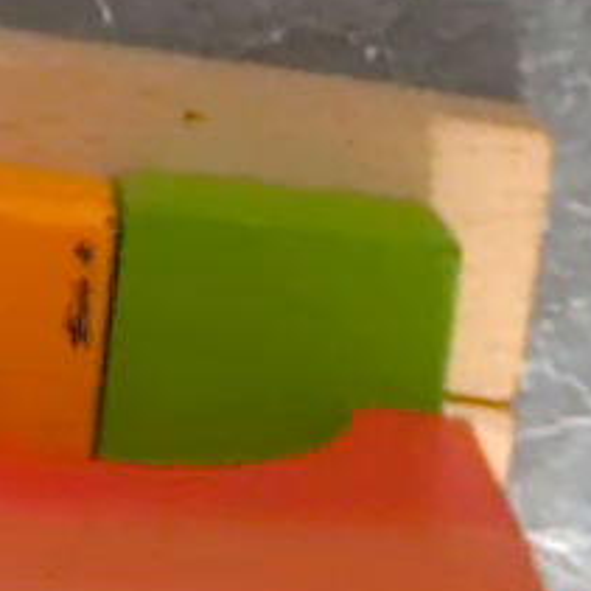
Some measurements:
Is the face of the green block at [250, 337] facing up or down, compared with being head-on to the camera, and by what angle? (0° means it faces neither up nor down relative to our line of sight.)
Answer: Down by 13°.
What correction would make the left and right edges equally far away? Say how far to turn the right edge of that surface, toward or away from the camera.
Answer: Turn it toward the camera by 4°.
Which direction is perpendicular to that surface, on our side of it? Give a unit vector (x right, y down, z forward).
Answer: x=0.08, y=0.21, z=-0.97
